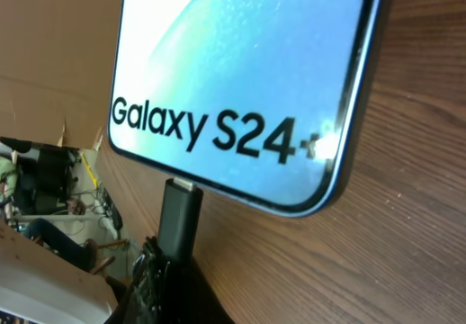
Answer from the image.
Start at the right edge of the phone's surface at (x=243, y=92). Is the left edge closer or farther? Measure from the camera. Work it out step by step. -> Normal (right, down, forward): (-0.57, -0.01, -0.82)
Result: Farther.
